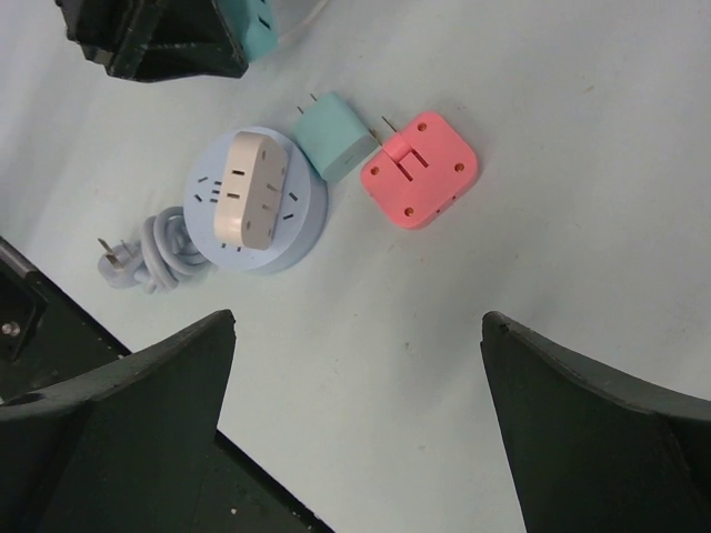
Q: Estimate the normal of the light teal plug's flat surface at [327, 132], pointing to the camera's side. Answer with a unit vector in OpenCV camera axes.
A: (-0.38, -0.06, -0.92)
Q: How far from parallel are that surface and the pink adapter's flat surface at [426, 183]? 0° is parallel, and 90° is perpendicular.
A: 0 deg
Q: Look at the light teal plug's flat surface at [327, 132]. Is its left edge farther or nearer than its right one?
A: Farther
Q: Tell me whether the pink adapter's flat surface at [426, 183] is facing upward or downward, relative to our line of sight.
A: Up
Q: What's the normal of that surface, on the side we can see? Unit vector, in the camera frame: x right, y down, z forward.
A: (-0.38, -0.07, -0.92)
